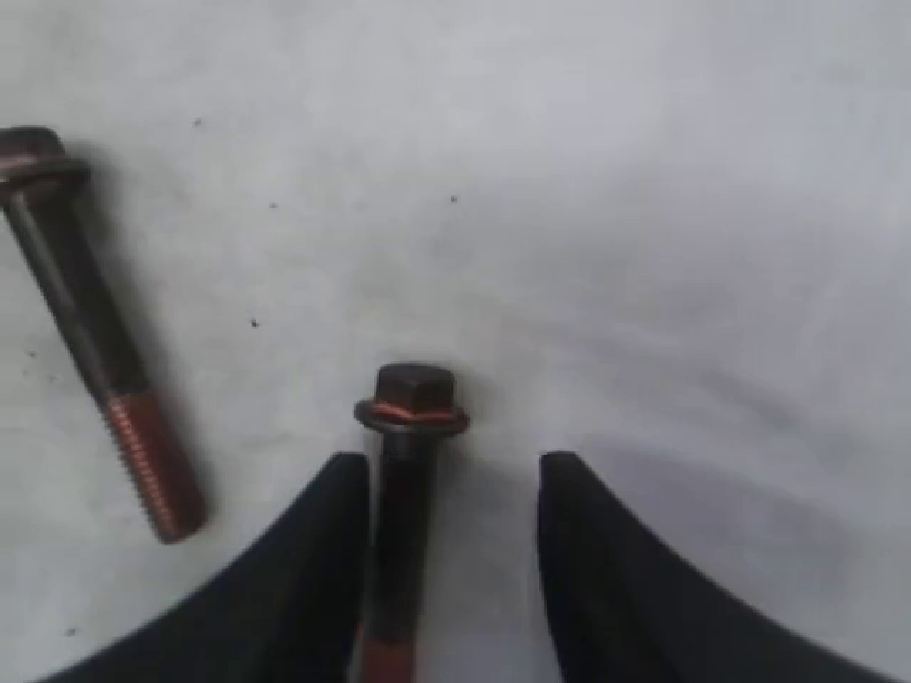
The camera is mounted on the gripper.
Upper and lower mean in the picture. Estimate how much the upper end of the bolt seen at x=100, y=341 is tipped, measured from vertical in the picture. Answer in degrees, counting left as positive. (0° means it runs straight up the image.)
23

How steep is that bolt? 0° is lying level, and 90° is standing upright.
3°.

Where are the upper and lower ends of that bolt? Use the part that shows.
x=10, y=128 and x=184, y=538

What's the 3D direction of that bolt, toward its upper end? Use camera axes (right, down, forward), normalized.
x=-0.35, y=-0.93, z=-0.13

